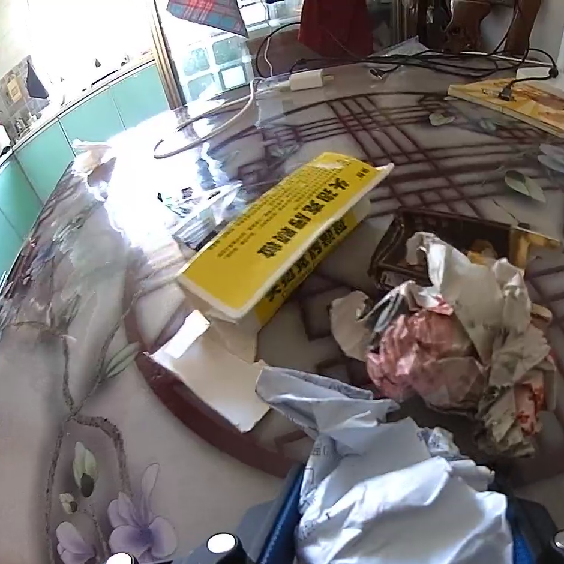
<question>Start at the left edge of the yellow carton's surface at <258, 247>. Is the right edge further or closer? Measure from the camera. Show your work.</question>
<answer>Normal (right, down, forward): x=-0.11, y=-0.58, z=-0.80
Result: closer</answer>
